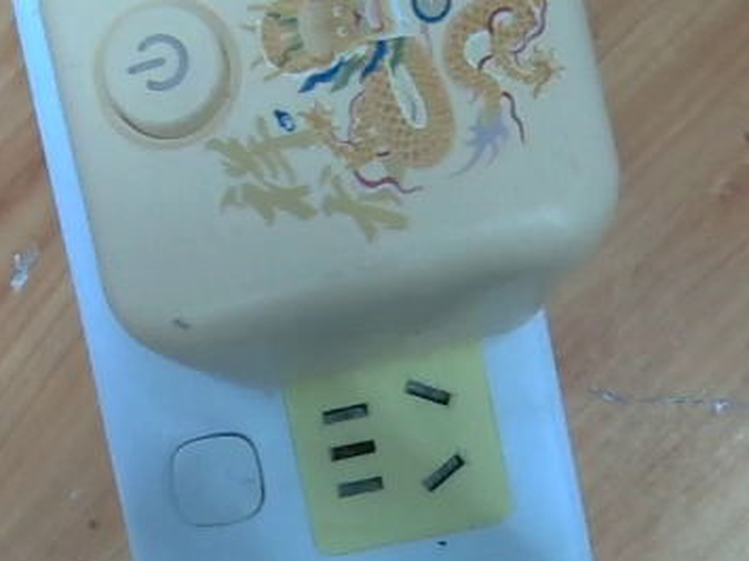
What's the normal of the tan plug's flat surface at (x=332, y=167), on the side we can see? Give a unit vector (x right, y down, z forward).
[-0.02, -0.15, -0.99]
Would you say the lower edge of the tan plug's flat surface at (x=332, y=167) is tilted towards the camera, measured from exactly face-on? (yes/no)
yes
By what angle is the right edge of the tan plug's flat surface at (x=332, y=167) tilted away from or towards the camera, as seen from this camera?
towards by 4 deg
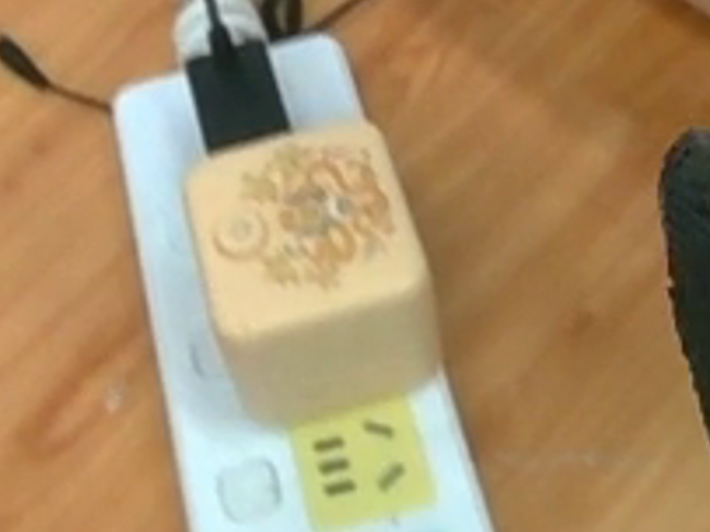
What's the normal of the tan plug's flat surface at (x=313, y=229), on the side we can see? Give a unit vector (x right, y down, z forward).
[-0.10, -0.47, -0.88]
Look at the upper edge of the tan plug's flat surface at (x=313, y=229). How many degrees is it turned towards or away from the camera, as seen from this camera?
away by 30 deg
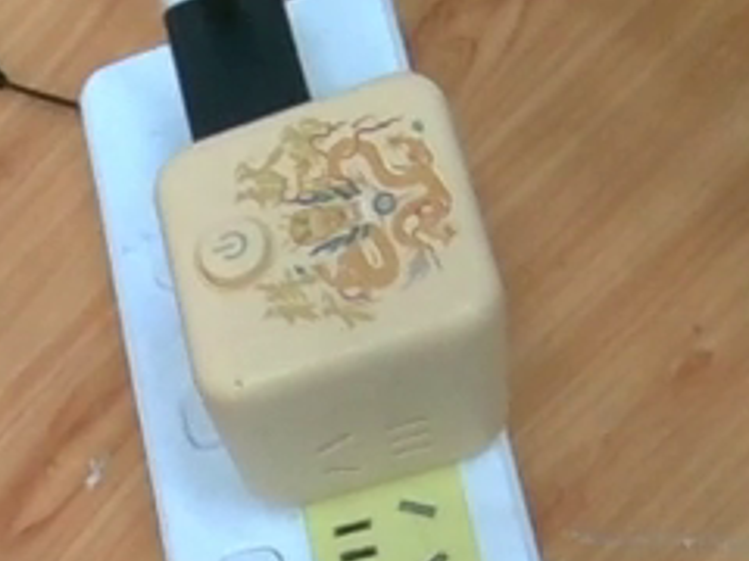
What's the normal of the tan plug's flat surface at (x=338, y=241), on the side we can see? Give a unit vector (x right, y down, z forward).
[-0.11, -0.49, -0.86]
